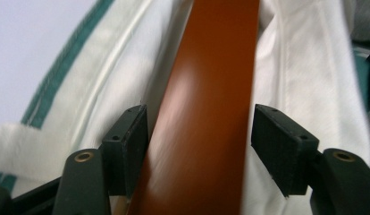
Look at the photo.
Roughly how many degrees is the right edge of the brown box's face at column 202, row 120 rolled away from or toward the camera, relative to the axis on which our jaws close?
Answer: 1° away
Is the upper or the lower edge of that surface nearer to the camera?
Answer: lower
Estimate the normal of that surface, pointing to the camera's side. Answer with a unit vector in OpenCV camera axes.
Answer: (0.05, -0.39, -0.92)
